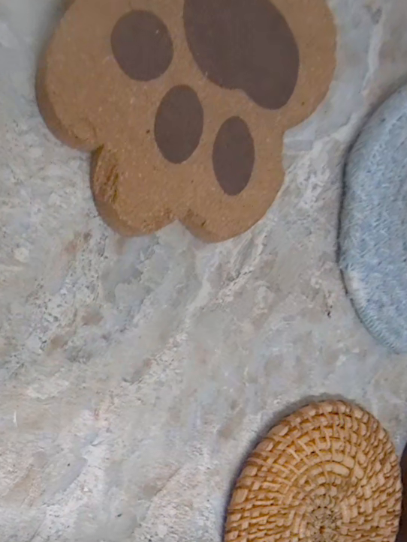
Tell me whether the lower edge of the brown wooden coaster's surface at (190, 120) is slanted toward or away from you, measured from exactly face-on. Toward me
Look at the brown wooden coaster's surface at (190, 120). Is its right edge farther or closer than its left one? Farther
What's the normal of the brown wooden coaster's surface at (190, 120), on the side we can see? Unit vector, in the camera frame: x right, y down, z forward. (0.67, -0.11, -0.73)
